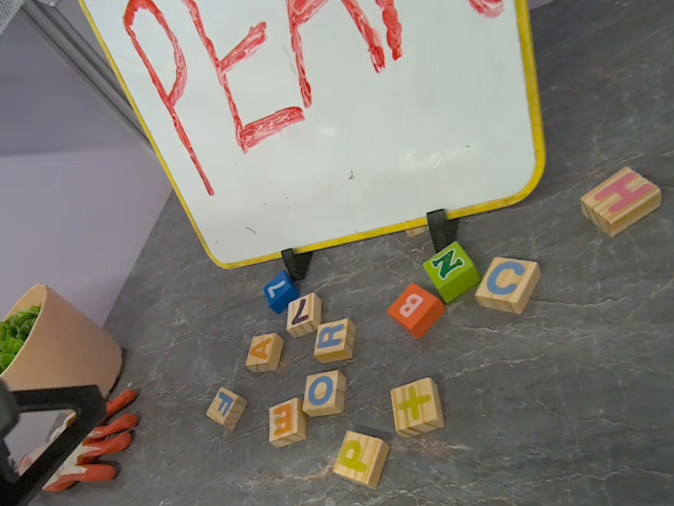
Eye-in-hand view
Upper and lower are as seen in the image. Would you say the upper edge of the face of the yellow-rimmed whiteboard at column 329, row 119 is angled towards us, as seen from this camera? yep
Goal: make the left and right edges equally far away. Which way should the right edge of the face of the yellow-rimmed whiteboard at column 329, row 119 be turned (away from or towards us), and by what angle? turn it 32° away from us
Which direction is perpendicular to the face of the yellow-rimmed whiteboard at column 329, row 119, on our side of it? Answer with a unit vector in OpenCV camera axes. (-0.50, 0.44, -0.75)
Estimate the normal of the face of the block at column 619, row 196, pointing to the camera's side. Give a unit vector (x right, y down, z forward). (-0.47, -0.59, -0.66)
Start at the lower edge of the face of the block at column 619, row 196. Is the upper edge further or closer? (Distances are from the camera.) further
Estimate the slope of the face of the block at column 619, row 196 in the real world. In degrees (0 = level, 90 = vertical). 3°
